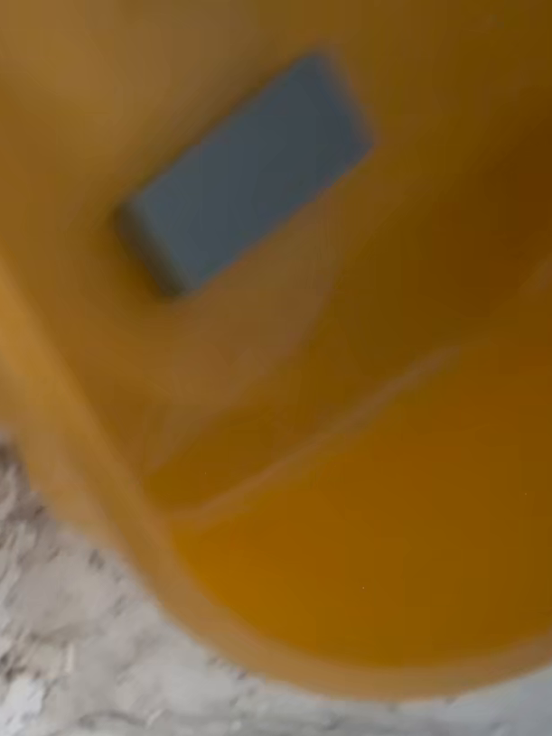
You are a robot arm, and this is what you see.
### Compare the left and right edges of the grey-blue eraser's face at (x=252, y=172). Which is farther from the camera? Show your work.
Normal (right, down, forward): (0.64, -0.01, -0.77)
Result: Right

